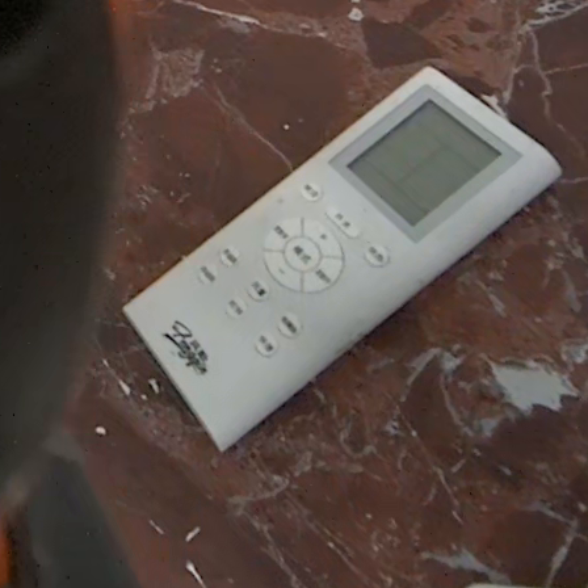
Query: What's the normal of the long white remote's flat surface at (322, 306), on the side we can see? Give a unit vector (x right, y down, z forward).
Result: (-0.09, -0.38, -0.92)
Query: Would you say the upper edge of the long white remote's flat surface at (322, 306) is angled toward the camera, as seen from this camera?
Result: nope
